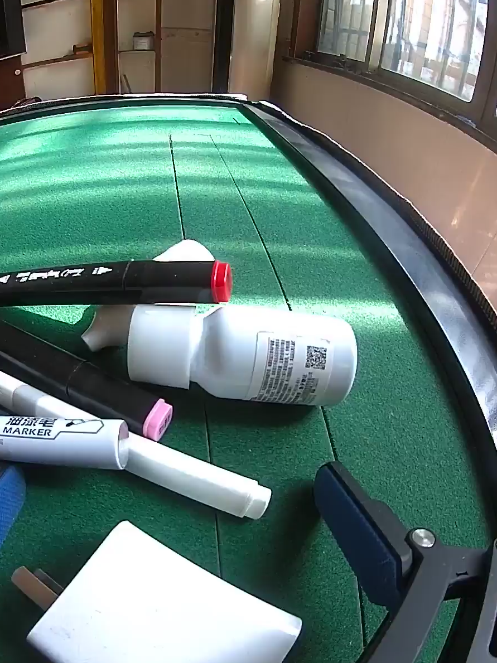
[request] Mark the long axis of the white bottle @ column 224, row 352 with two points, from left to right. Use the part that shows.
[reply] column 90, row 340 and column 356, row 365
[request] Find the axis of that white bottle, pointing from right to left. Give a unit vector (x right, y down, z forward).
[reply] (-0.99, -0.09, -0.07)
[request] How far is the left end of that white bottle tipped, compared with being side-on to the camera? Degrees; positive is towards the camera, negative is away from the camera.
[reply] 0
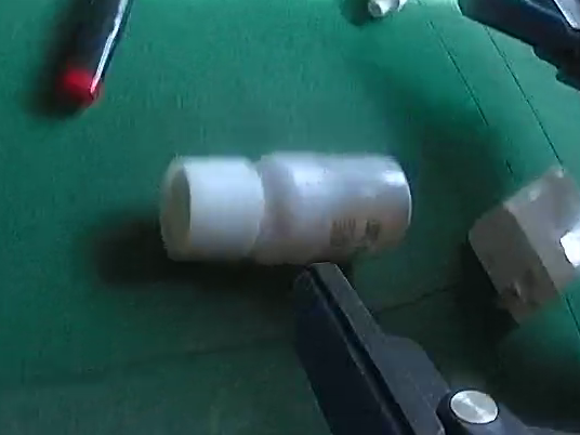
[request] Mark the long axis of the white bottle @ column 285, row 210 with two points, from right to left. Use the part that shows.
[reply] column 410, row 206 and column 160, row 210
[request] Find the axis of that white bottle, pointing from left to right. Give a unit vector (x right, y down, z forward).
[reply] (0.89, -0.01, 0.46)
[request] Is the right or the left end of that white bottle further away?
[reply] Right.
